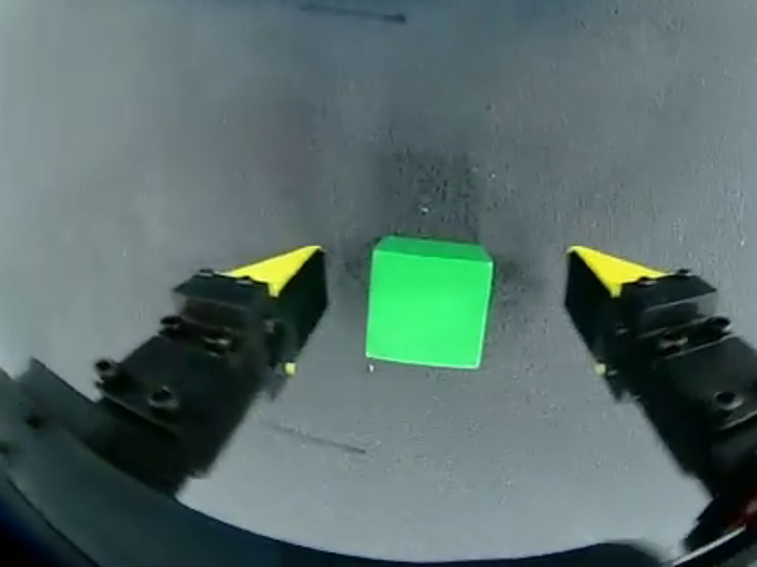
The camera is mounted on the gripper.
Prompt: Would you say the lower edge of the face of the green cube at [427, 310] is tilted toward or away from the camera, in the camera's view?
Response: Away

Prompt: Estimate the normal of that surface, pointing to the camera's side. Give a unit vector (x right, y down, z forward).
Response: [-0.12, 0.21, -0.97]

